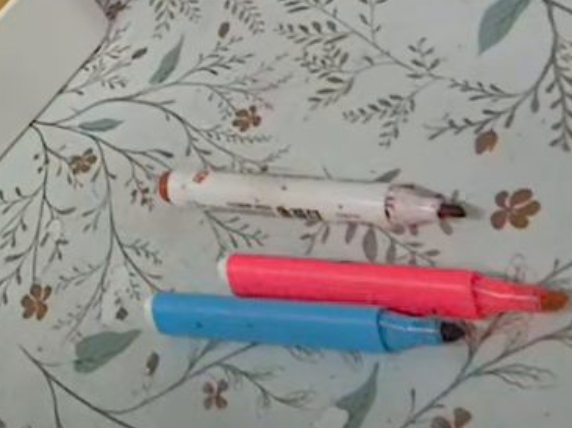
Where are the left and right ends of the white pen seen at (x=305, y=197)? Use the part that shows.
(x=160, y=184) and (x=464, y=212)
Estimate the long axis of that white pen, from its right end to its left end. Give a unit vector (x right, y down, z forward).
[-0.86, -0.05, 0.51]
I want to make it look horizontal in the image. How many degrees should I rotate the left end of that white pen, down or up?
turn it 5 degrees down
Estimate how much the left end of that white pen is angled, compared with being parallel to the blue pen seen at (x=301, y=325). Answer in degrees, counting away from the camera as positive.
3
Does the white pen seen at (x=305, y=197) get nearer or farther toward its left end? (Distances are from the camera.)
farther
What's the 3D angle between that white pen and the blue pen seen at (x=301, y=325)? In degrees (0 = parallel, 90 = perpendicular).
6 degrees
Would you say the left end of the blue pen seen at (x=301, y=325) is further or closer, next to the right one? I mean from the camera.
further
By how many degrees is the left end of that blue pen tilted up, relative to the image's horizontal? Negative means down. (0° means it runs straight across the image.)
4
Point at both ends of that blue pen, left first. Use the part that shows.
(x=152, y=313) and (x=464, y=337)
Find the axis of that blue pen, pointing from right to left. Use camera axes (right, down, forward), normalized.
[-0.88, 0.04, 0.47]
